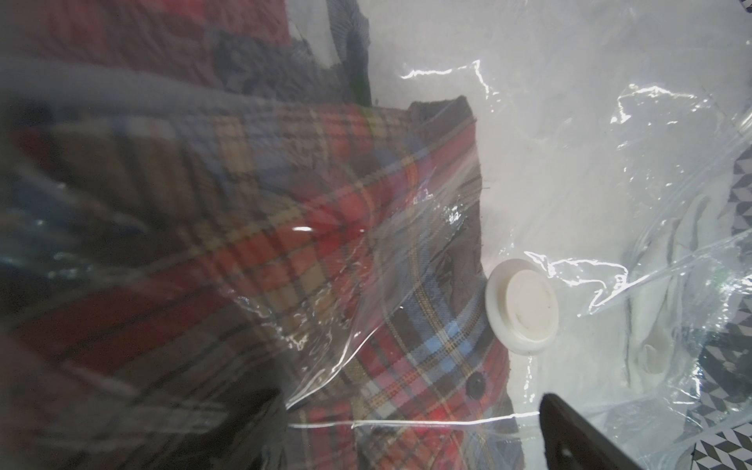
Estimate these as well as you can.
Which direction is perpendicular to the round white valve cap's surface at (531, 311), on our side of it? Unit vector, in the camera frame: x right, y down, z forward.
[0.40, -0.16, -0.90]
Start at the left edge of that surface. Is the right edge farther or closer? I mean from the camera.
farther
